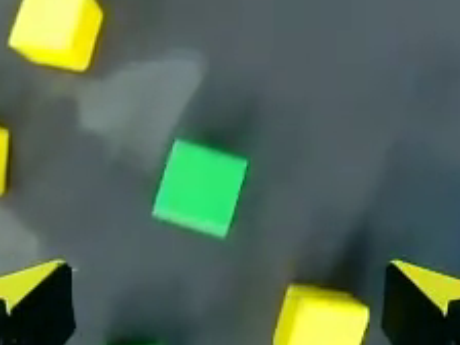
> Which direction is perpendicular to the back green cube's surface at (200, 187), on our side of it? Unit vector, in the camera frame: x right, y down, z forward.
x=0.04, y=-0.05, z=-1.00
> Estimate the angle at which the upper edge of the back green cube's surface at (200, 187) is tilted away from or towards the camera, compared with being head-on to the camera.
1 deg away.
